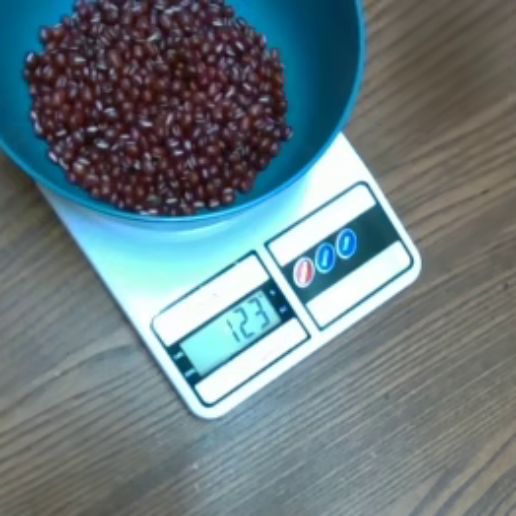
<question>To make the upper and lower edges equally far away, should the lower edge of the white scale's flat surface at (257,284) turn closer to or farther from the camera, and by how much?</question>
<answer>Turn it 7° farther from the camera</answer>
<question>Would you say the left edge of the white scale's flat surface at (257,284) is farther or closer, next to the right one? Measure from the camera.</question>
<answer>Closer</answer>
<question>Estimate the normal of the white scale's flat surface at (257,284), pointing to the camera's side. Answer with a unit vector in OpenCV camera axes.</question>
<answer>x=0.19, y=-0.16, z=-0.97</answer>
